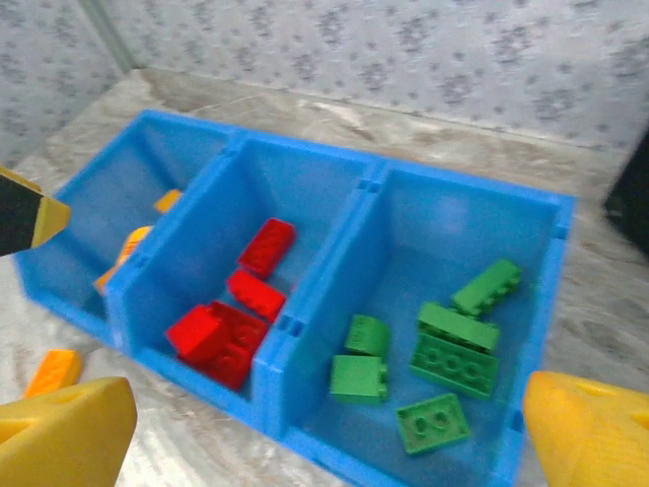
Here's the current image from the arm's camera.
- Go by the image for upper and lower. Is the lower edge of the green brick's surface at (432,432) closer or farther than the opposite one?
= closer
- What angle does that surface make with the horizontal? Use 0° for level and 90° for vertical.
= 3°
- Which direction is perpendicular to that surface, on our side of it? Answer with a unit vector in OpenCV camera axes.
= [-0.22, -0.59, -0.78]
